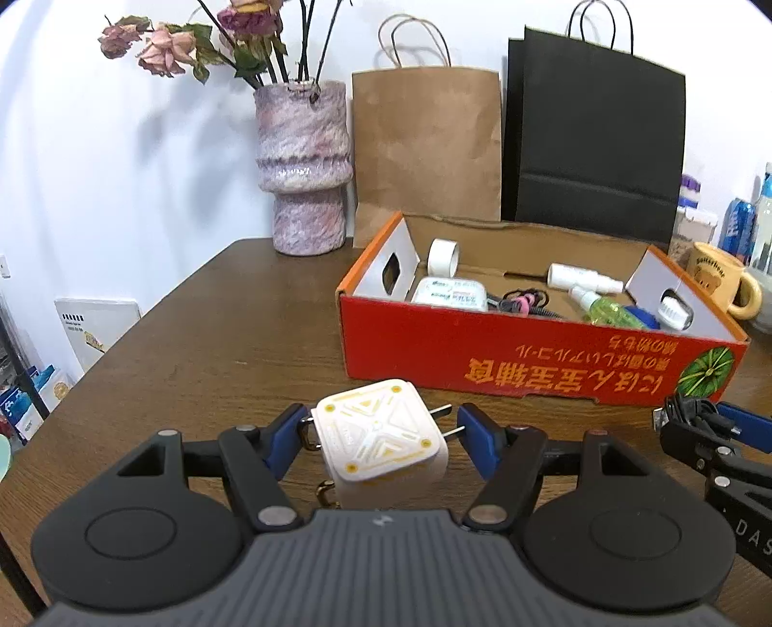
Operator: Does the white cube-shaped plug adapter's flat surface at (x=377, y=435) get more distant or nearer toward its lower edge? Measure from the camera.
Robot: Nearer.
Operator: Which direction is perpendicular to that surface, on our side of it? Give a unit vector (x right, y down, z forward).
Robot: (-0.04, -0.84, -0.54)
